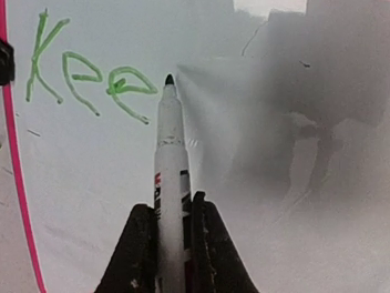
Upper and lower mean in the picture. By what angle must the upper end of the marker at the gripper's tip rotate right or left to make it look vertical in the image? turn it 2° right
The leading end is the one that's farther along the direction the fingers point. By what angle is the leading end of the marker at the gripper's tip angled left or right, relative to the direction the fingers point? 1° left
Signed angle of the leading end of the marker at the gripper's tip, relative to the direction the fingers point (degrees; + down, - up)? 3
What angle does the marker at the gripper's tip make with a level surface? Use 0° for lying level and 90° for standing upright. 25°
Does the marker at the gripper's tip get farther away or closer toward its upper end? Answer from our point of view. farther away
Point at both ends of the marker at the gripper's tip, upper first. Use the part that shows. x=168, y=74 and x=175, y=292
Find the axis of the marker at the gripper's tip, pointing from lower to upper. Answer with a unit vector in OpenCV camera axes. (-0.07, -0.66, 0.75)
